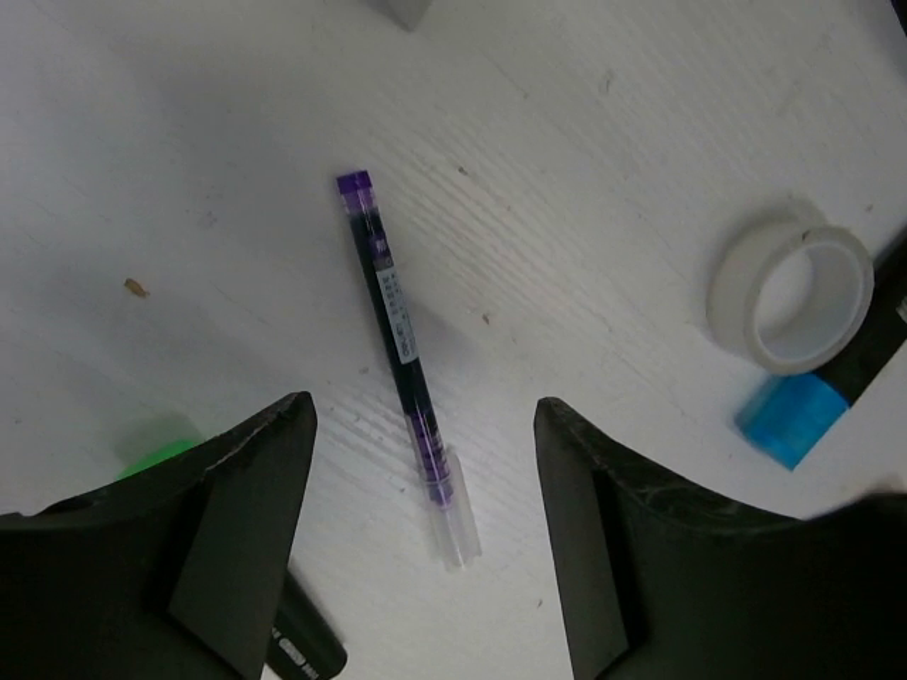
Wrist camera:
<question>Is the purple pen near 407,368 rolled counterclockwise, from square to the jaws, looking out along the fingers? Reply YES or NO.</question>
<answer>YES</answer>
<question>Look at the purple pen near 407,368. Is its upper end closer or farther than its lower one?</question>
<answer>closer</answer>
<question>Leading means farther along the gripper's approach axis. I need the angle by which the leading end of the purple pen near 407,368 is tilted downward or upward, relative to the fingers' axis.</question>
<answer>up by 62 degrees</answer>
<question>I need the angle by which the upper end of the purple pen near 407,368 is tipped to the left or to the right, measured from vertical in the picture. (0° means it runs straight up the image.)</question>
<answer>left by 16 degrees</answer>
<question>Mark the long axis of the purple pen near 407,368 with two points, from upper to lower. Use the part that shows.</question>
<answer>351,174 and 465,565</answer>
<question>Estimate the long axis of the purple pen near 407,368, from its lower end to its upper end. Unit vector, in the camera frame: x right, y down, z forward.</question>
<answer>(-0.23, -0.90, -0.37)</answer>
